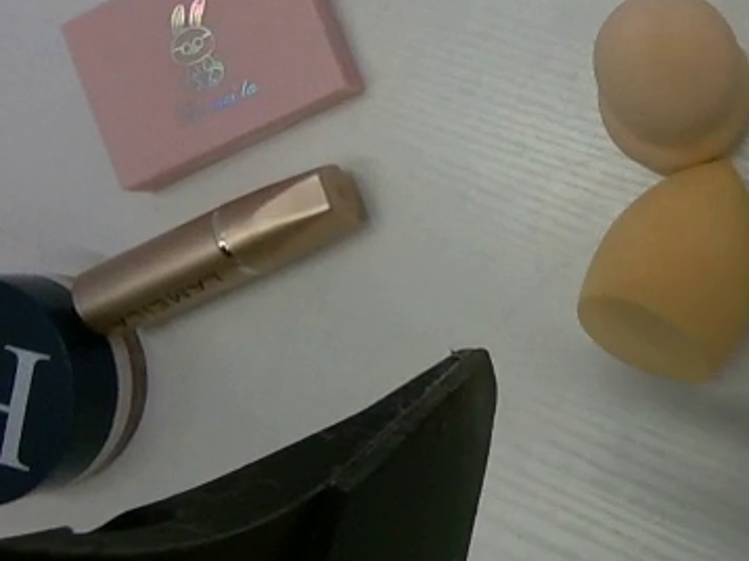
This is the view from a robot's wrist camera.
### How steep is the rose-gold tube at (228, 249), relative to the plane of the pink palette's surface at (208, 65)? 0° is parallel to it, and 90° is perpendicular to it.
0°

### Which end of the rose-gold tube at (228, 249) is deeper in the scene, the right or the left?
The left end

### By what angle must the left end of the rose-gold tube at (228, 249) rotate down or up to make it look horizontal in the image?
Turn it up by 24°

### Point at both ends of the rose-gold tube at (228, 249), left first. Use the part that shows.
(80, 316) and (358, 191)

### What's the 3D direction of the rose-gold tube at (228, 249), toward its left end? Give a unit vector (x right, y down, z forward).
x=-0.83, y=0.37, z=0.42

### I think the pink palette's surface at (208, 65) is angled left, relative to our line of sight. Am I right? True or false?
True

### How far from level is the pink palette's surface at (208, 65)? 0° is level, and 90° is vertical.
1°

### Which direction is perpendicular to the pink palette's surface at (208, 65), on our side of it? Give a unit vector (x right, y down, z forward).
x=-0.45, y=0.04, z=-0.89

